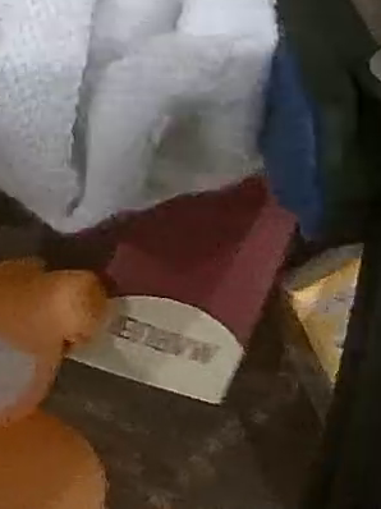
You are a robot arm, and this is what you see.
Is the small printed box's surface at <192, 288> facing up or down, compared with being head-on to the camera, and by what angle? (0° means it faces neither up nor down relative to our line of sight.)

5° down.

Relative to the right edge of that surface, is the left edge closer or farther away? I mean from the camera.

Closer.

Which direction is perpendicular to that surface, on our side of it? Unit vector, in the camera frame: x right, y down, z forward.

x=0.15, y=0.04, z=-0.99

